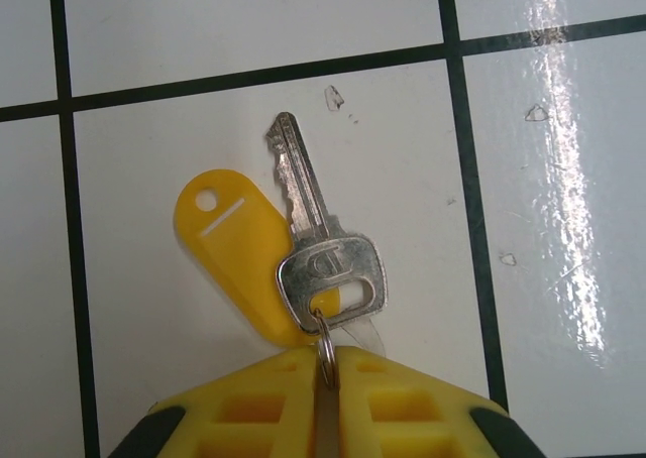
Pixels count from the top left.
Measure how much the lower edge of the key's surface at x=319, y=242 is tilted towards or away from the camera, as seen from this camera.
towards by 2°

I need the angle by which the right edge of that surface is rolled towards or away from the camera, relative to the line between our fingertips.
towards by 1°

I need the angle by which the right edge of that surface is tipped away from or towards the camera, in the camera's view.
towards by 1°

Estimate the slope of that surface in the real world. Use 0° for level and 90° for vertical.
4°

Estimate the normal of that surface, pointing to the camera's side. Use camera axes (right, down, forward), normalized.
[-0.01, -0.06, -1.00]

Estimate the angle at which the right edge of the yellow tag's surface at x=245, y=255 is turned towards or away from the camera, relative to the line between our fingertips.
towards by 3°

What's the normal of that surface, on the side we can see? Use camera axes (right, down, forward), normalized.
[-0.06, -0.02, -1.00]

